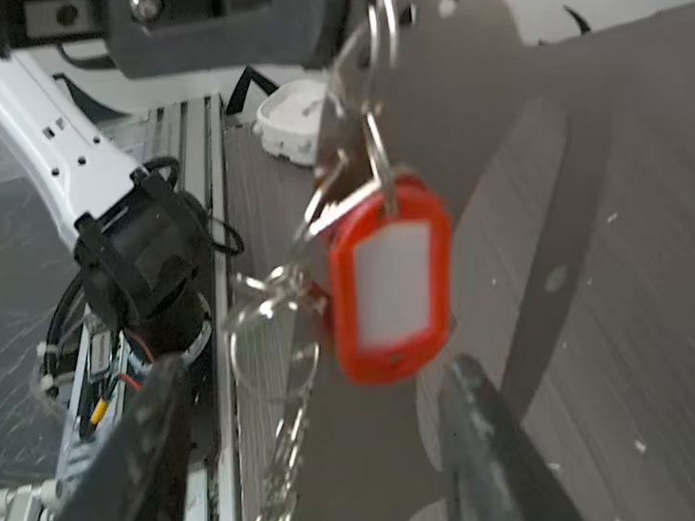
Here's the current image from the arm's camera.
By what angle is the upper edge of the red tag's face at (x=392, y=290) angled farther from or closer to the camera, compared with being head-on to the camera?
36° closer to the camera
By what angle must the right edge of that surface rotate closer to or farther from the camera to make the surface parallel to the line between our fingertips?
Turn it 4° closer to the camera
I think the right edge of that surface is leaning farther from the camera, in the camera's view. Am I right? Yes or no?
Yes
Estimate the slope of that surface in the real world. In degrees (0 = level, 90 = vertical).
74°
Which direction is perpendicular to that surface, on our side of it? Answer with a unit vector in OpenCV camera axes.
x=0.13, y=0.55, z=-0.83
